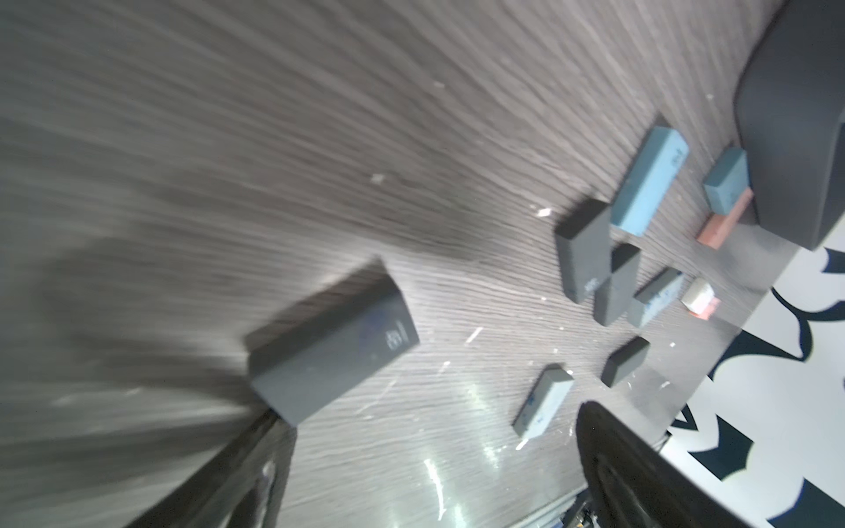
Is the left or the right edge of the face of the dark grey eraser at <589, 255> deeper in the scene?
the right edge

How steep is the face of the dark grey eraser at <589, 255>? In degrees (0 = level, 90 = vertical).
1 degree

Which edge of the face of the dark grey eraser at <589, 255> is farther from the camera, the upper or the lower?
the lower edge

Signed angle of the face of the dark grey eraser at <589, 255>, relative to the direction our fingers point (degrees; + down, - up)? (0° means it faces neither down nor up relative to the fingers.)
3

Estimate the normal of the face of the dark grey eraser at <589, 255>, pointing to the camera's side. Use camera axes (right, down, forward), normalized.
(0.46, 0.46, -0.76)

